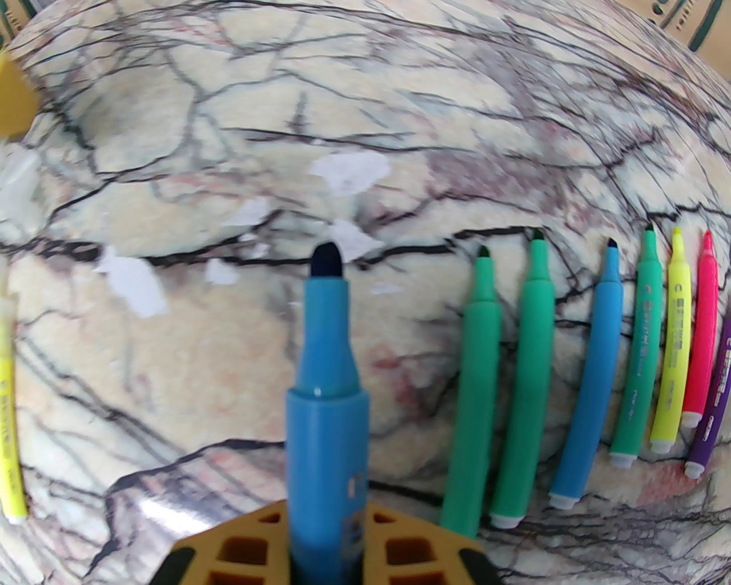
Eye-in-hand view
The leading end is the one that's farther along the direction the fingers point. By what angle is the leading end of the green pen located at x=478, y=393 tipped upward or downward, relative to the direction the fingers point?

46 deg upward.

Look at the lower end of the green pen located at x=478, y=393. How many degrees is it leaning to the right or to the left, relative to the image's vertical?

6 deg to the left.

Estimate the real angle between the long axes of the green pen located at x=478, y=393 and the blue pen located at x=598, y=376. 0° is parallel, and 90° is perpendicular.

12 deg.

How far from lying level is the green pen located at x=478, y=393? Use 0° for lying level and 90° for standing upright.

1 deg.

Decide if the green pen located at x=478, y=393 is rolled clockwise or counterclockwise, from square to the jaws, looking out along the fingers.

Clockwise.

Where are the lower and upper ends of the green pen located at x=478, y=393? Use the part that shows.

x=455, y=536 and x=484, y=246

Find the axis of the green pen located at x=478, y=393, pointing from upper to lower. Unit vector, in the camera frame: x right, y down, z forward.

(-0.12, 0.95, -0.30)

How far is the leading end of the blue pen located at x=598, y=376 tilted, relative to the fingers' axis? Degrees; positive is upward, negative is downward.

48

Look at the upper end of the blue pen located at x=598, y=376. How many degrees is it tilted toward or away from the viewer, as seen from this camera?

14 deg away from the viewer.

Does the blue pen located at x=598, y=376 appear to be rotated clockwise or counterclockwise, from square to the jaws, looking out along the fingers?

Clockwise.

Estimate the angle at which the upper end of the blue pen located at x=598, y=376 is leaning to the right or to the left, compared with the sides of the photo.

11 deg to the right.

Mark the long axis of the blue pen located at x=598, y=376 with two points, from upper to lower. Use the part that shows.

x=613, y=239 and x=559, y=508

